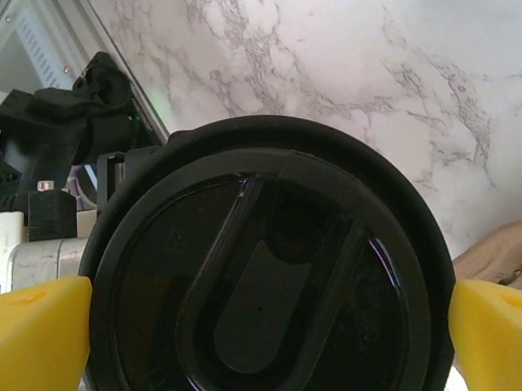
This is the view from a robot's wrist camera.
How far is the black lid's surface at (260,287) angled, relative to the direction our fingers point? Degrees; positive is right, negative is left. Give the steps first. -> Normal (right, down, forward): x=-0.06, y=0.08, z=-0.99
Fingers: x=0.03, y=-0.54, z=0.84
Result: -2
